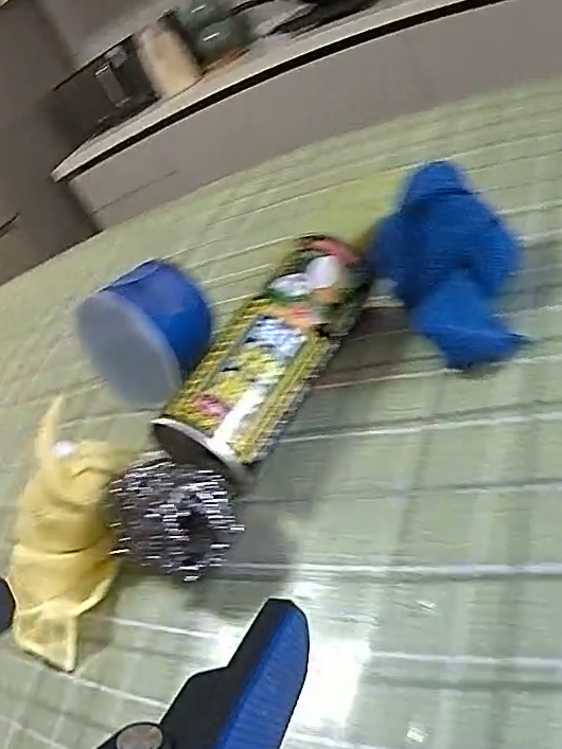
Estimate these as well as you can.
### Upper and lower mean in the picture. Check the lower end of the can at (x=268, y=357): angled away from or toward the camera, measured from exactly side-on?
Toward

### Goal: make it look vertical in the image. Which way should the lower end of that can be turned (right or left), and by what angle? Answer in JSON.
{"turn": "right", "degrees": 36}

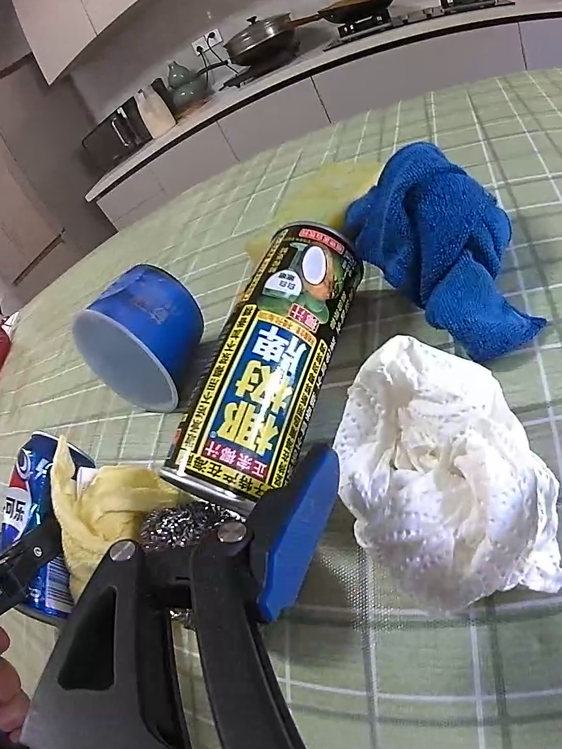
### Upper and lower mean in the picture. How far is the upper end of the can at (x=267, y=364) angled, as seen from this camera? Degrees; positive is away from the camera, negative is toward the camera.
27

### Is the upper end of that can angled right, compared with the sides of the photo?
Yes

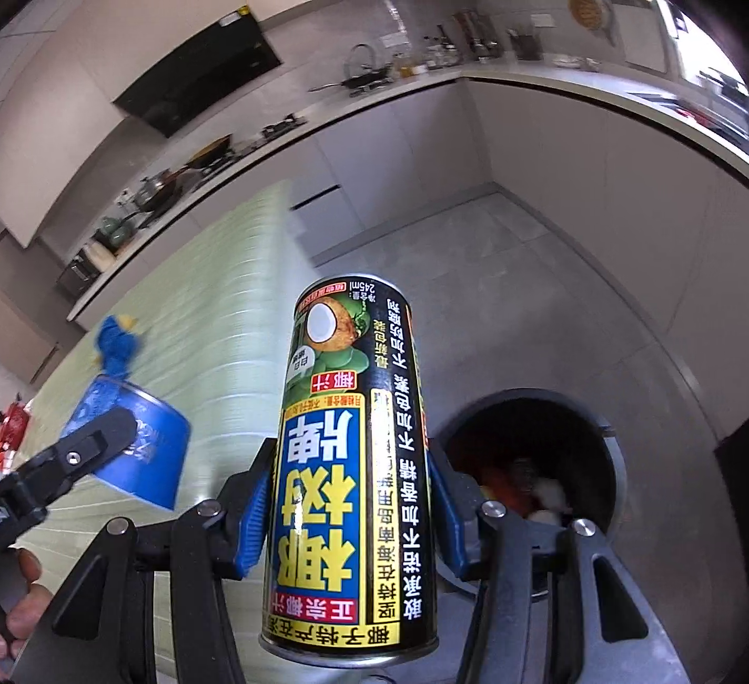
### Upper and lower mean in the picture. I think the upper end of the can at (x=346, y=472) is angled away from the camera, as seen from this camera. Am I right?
Yes

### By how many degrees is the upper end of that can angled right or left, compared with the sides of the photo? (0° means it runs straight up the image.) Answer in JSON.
{"direction": "none", "degrees": 0}

